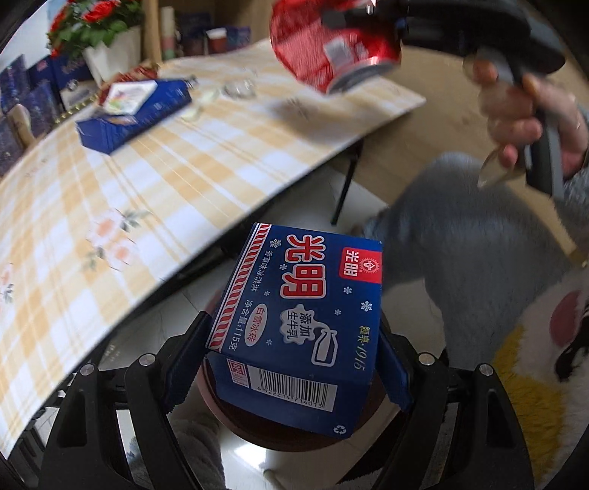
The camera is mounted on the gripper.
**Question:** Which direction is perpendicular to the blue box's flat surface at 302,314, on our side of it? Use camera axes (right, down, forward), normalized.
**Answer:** [-0.08, -0.69, -0.72]

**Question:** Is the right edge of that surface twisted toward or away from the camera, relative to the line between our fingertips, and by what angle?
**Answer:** Toward the camera by 7 degrees

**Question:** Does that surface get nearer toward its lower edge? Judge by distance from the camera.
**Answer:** Yes

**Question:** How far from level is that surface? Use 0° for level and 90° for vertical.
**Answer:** 15 degrees

